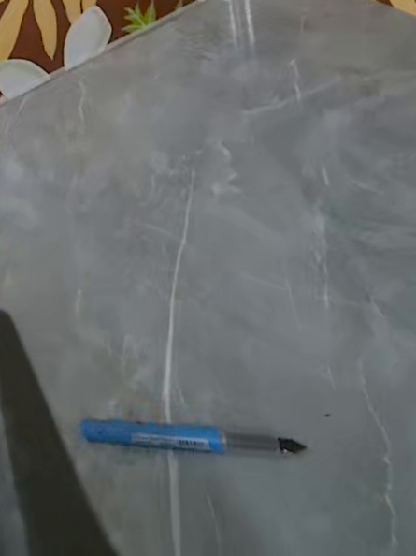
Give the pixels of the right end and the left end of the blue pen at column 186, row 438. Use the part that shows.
column 306, row 446 and column 79, row 431
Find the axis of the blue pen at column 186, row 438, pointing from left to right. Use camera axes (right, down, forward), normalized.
[0.99, -0.09, 0.05]
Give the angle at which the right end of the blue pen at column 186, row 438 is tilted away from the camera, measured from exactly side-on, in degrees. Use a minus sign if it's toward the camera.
0
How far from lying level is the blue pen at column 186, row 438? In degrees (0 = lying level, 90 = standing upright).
2 degrees
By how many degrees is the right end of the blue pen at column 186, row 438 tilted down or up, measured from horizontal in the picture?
Down by 4 degrees
